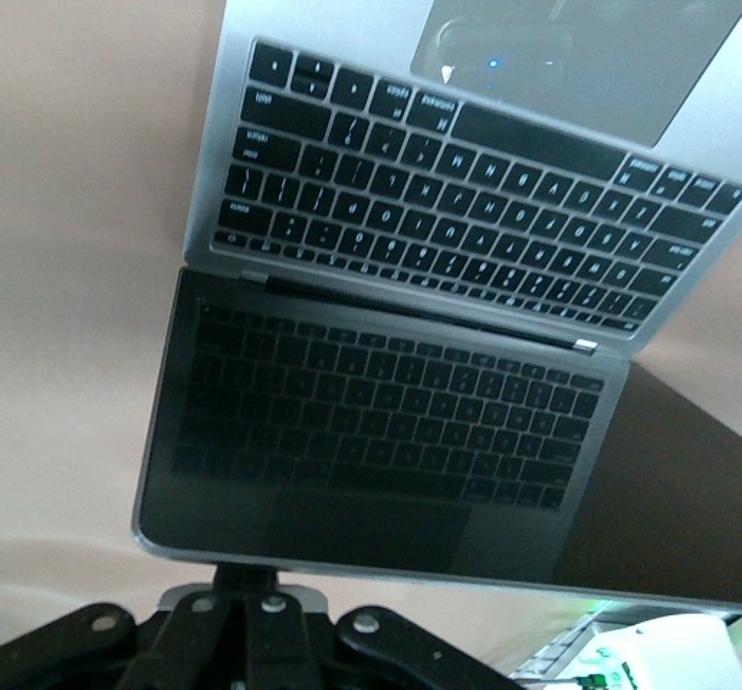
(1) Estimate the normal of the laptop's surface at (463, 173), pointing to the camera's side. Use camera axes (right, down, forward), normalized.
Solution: (0.18, 0.61, -0.77)
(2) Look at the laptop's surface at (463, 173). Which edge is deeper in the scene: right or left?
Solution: the right edge
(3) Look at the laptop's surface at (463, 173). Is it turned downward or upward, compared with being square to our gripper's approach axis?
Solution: down
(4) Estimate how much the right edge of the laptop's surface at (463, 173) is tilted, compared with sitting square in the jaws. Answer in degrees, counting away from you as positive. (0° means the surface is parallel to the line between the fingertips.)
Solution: 3
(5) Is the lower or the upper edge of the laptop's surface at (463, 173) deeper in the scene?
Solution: the lower edge
